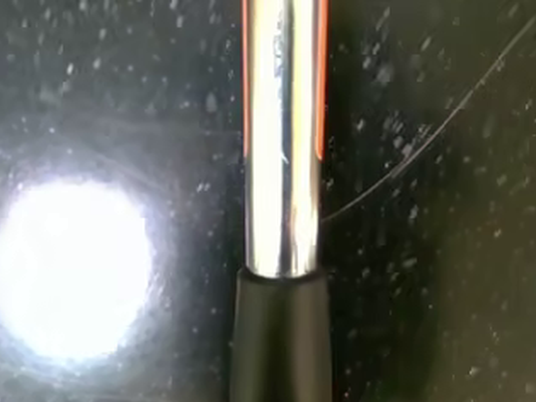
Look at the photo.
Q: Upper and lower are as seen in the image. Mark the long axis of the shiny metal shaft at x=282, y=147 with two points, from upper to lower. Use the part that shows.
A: x=283, y=0 and x=282, y=276
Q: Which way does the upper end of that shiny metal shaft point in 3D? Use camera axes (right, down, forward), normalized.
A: (0.00, -1.00, -0.09)
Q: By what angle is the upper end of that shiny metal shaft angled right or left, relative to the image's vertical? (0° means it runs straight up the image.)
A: 0°
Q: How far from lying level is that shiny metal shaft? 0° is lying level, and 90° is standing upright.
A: 2°
